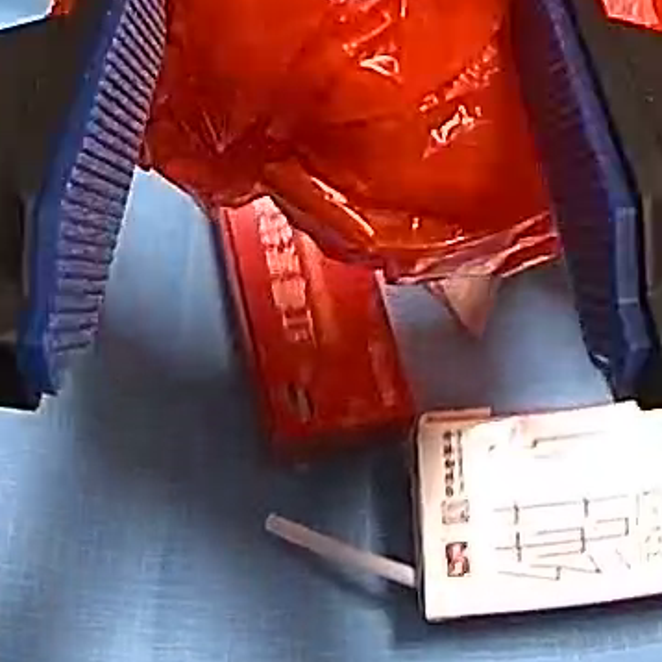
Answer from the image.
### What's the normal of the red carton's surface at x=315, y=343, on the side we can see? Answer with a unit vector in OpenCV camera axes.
(0.09, -0.40, -0.91)

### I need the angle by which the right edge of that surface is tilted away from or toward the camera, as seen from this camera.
5 deg away

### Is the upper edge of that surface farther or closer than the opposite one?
Farther

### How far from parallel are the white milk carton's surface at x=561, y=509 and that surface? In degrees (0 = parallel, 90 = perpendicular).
14 deg

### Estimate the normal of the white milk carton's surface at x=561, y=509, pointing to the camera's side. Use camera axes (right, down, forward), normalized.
(-0.08, -0.24, -0.97)

